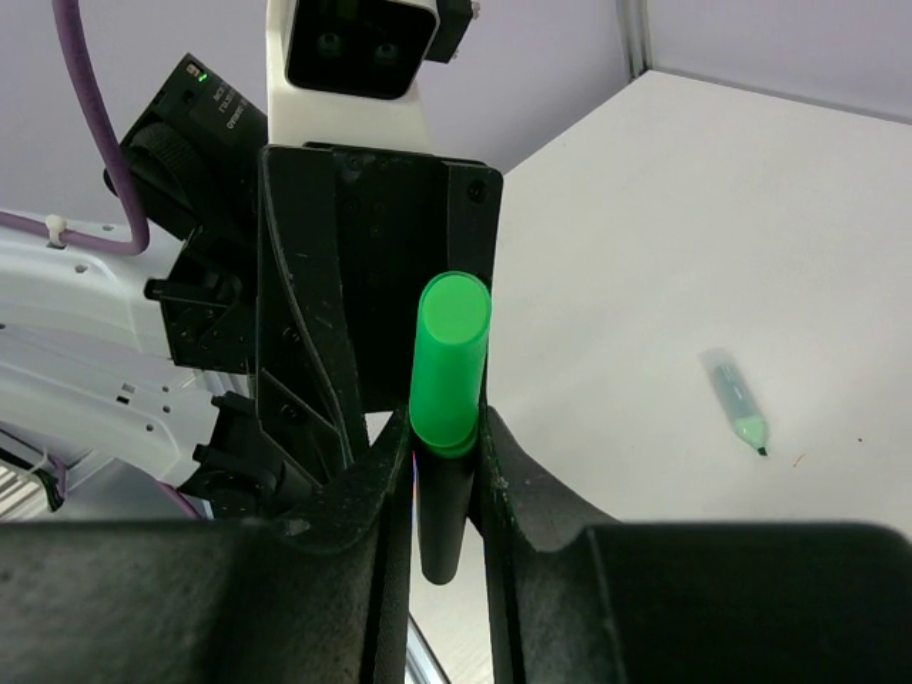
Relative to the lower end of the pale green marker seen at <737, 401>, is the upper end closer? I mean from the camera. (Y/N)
N

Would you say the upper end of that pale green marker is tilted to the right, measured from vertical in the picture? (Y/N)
N

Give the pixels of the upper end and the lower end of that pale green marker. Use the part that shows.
<711, 349> and <764, 455>

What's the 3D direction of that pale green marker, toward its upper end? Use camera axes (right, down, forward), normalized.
(-0.03, -0.69, 0.72)

